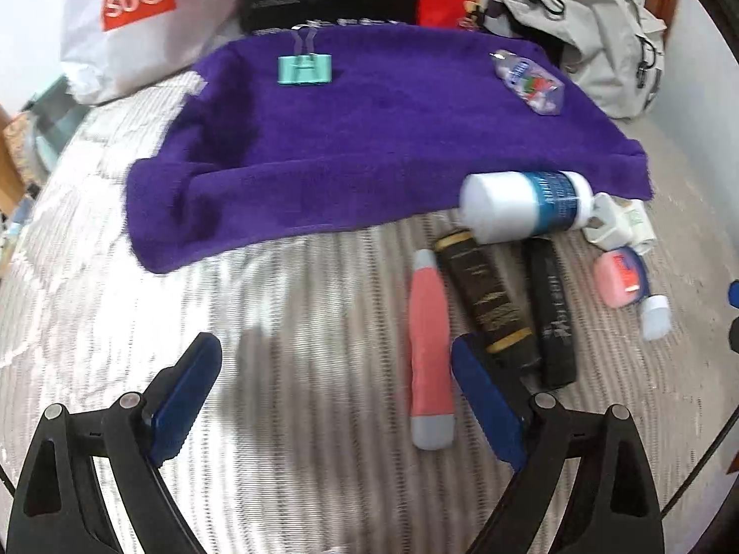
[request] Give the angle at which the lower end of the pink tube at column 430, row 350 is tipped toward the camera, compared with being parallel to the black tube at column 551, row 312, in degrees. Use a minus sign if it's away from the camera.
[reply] -4
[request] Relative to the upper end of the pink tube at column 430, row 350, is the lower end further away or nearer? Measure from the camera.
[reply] Nearer.
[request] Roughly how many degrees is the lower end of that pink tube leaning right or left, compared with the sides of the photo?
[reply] Right by 1 deg.
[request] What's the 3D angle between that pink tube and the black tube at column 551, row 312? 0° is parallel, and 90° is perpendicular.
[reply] 4 deg.
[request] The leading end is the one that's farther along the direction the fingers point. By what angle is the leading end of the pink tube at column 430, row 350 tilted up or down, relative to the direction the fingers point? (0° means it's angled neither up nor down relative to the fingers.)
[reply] Up by 45 deg.
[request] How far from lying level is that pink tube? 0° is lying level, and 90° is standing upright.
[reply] 0 deg.
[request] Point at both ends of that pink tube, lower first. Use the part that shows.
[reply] column 429, row 450 and column 424, row 249
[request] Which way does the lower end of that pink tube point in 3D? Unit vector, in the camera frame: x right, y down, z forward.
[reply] [-0.02, 0.90, -0.43]
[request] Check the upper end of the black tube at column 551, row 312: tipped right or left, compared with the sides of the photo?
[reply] Left.
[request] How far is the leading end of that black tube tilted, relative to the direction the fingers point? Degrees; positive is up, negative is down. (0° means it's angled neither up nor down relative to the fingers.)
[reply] 42
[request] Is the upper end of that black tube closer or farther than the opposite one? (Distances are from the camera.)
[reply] Farther.
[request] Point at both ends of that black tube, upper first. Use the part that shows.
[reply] column 534, row 238 and column 560, row 388
